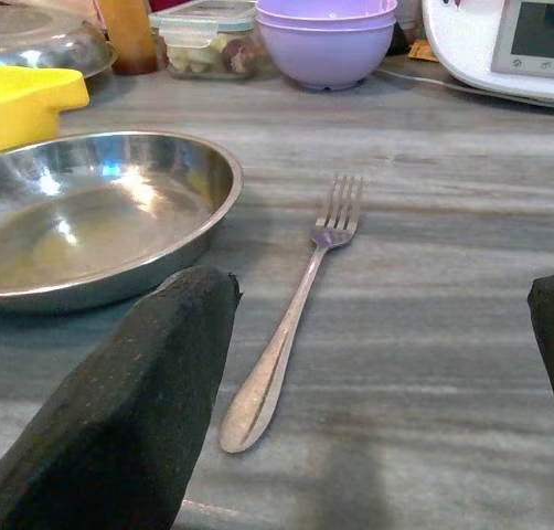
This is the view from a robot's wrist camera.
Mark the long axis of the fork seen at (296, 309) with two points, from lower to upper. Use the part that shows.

(231, 454) and (356, 176)

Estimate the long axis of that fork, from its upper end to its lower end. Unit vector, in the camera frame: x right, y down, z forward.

x=-0.34, y=0.61, z=-0.71

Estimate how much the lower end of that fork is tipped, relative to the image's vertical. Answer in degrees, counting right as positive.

-24

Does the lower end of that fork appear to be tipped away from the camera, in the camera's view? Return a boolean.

False

